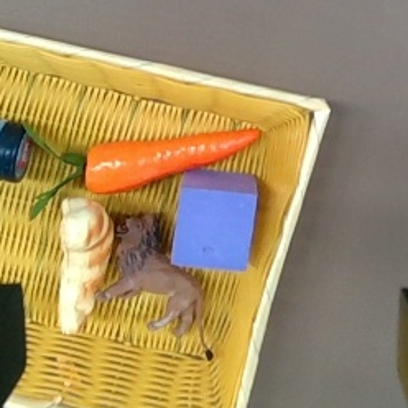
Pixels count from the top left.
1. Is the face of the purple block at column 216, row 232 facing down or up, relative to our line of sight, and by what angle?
down by 18 deg
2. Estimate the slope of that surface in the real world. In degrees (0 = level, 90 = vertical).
3 deg
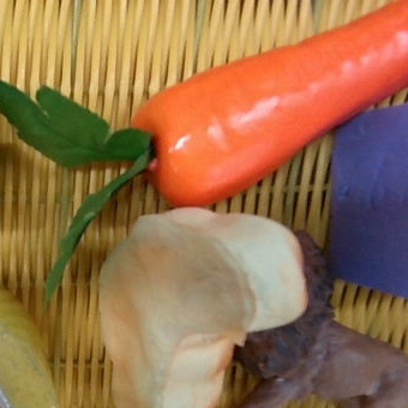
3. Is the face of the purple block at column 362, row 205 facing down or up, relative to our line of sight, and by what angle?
down by 5 deg
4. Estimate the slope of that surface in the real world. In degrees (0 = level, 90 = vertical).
87 deg
